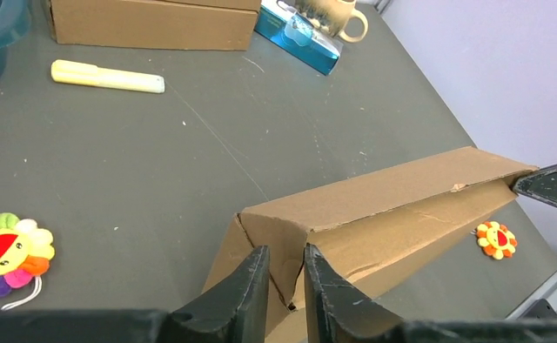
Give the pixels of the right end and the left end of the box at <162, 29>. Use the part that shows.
<258, 29> and <50, 27>
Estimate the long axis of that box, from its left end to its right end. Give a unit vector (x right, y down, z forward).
(0.84, -0.20, 0.51)
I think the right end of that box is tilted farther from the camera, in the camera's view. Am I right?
Yes
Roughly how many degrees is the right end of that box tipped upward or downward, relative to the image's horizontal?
Down by 1 degree
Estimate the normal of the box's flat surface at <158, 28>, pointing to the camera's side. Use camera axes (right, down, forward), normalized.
(0.46, 0.76, -0.46)
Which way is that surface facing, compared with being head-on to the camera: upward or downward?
Down
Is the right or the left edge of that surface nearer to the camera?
Left
